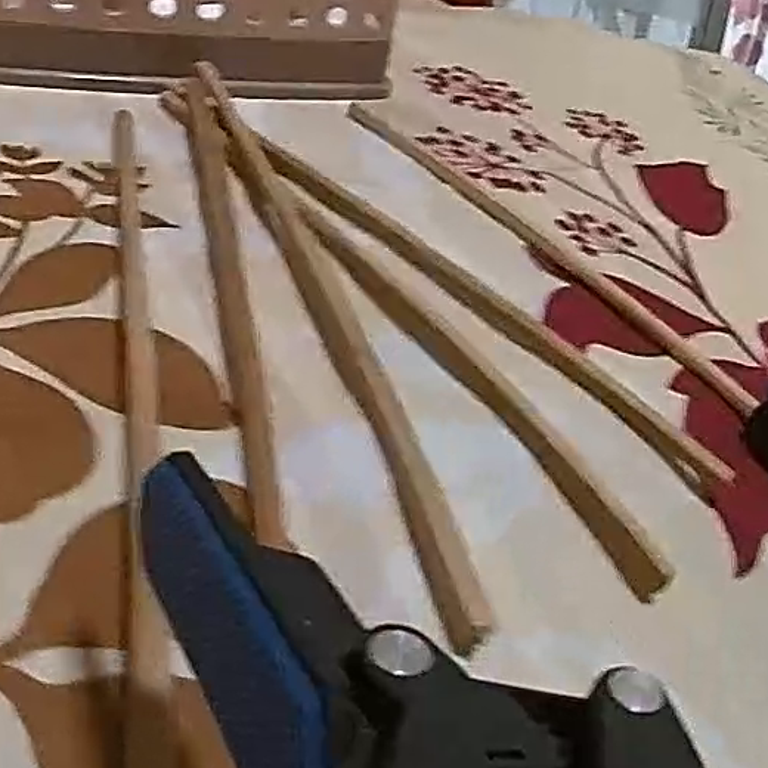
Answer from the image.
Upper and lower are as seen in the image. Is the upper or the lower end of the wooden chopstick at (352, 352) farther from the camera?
upper
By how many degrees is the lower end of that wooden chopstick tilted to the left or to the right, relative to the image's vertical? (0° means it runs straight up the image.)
right by 26°
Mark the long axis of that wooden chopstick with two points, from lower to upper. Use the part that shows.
(477, 647) and (193, 69)
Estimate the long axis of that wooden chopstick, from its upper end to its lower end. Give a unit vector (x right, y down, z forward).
x=0.36, y=0.66, z=-0.66
